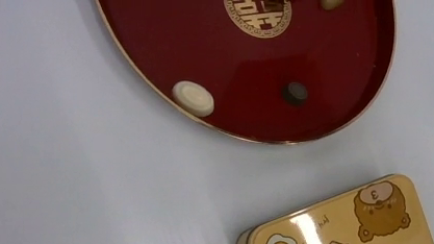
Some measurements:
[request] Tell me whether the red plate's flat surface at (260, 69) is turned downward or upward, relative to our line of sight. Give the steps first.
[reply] Normal (right, down, forward): x=0.17, y=-0.32, z=-0.93
Result: upward
